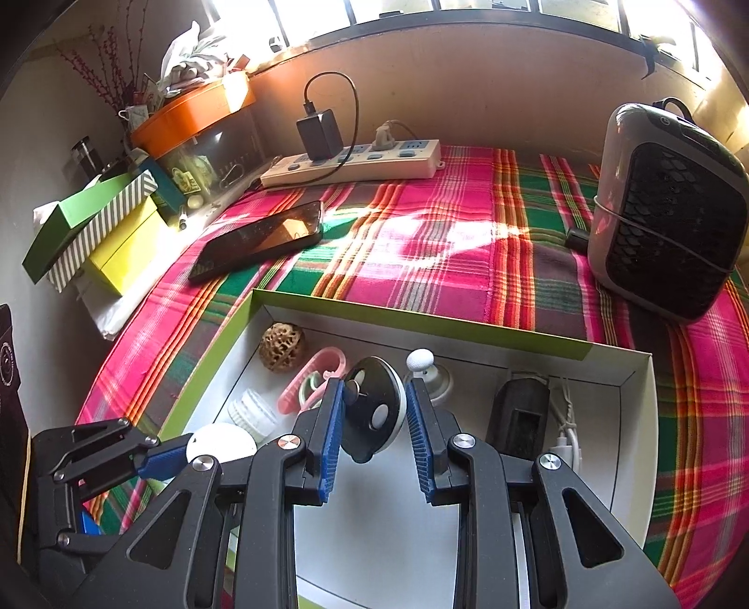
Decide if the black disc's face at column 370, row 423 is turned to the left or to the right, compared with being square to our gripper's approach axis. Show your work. Normal (right, down, forward): x=-0.56, y=-0.20, z=-0.81
Fingers: x=-0.01, y=-0.22, z=0.97
Result: to the left
